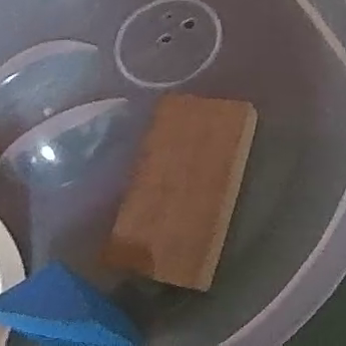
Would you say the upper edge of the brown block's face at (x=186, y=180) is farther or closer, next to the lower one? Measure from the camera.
farther
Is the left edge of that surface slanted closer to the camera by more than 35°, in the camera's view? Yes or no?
no
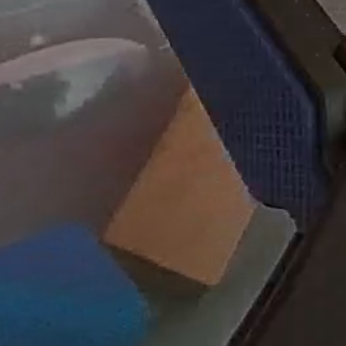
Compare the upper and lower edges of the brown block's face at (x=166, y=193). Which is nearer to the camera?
lower
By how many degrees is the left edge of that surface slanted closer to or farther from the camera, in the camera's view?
closer by 12°
